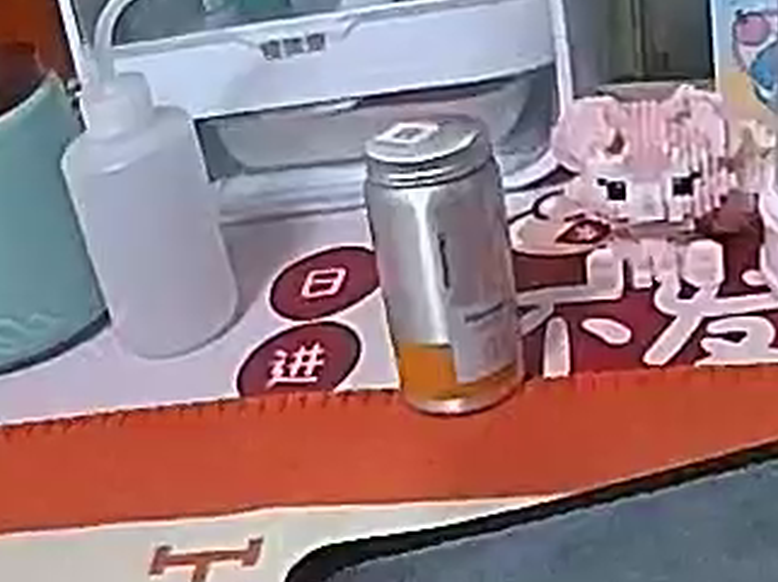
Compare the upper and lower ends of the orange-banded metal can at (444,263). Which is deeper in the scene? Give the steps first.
Ends: lower (469,412); upper (420,114)
Axis, upper to lower (right, down, forward): x=0.18, y=0.90, z=0.39
Result: lower
